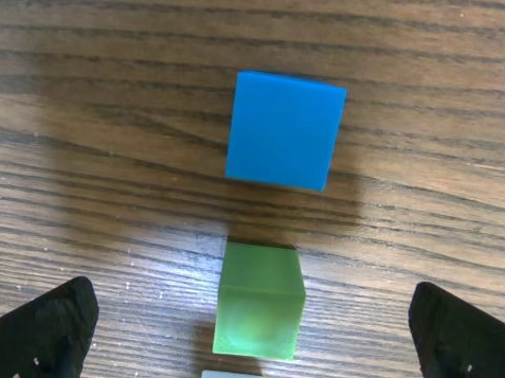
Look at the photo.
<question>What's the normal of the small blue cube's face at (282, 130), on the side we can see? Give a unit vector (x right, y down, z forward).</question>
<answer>[-0.05, 0.23, -0.97]</answer>
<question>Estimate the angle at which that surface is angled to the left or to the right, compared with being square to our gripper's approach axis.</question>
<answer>Left by 3 degrees</answer>
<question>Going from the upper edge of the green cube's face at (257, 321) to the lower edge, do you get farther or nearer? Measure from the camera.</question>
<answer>Farther</answer>
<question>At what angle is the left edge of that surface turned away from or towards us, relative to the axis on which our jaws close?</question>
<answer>0 degrees</answer>
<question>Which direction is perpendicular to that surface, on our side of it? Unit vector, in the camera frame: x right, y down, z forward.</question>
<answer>[-0.01, 0.29, -0.96]</answer>
